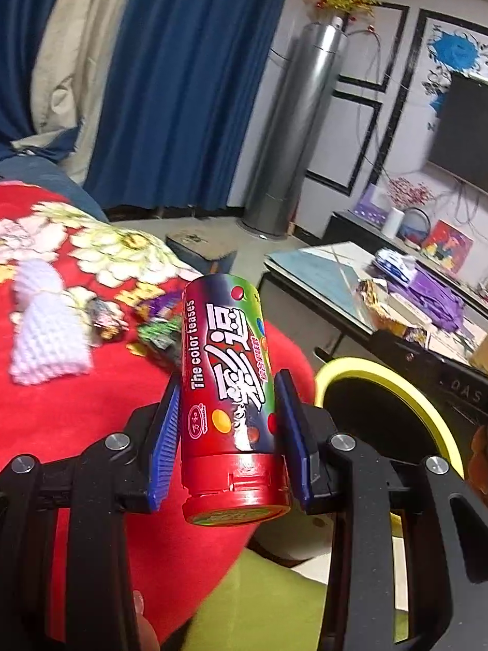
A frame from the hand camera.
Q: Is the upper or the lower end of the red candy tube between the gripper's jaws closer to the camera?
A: lower
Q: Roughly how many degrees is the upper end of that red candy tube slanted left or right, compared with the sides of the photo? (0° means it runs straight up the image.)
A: 5° left
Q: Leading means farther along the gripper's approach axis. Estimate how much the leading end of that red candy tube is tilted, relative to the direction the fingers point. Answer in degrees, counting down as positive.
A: -38
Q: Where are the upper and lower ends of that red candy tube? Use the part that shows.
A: [217, 273] and [237, 526]
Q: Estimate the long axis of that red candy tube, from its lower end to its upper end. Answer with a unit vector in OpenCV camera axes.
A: [-0.10, -0.83, 0.55]
